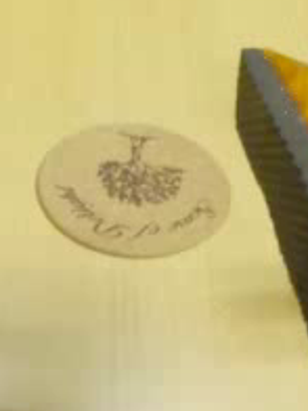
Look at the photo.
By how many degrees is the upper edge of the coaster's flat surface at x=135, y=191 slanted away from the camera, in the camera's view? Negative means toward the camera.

32

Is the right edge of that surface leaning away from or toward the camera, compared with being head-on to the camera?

Away.

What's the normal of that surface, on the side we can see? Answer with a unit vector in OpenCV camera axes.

x=0.24, y=-0.50, z=-0.84

